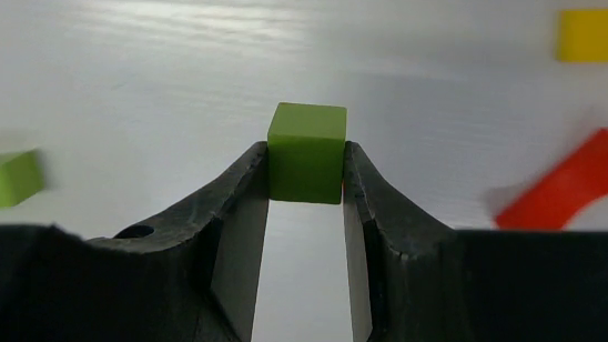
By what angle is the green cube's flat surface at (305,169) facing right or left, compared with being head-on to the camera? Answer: Left by 6°
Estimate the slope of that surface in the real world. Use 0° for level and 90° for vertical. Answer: 9°
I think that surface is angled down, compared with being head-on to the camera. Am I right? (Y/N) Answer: Y
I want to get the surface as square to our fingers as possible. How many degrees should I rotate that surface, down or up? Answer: Turn it down by 30°
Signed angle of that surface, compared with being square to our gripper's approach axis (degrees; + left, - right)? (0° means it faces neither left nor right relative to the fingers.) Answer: 3
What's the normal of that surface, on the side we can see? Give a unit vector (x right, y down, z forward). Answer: [-0.09, 0.49, -0.87]
